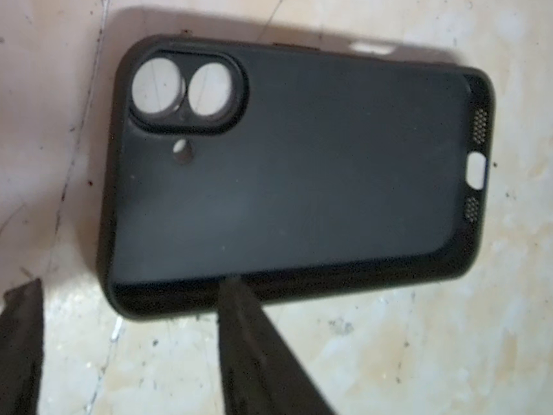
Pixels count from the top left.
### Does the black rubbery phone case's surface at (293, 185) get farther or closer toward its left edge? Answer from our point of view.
Closer.

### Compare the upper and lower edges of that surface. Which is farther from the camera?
Lower.

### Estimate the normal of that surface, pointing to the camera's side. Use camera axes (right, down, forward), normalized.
[0.60, 0.30, -0.74]

